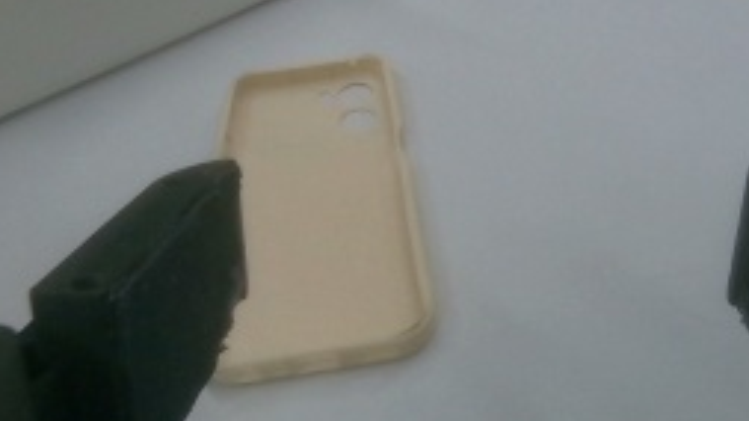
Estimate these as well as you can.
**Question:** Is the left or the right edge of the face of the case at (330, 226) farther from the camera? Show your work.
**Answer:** Normal (right, down, forward): x=-0.12, y=-0.68, z=-0.73
Result: Left

